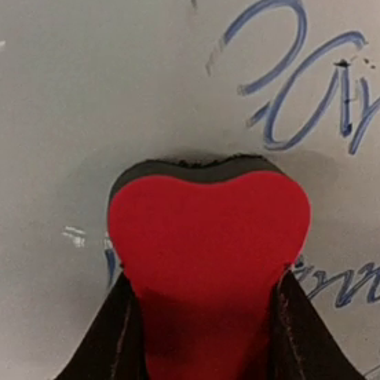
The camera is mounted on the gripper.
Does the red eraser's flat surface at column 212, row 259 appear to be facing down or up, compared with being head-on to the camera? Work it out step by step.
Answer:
Normal (right, down, forward): [0.07, 0.24, -0.97]
Result: down
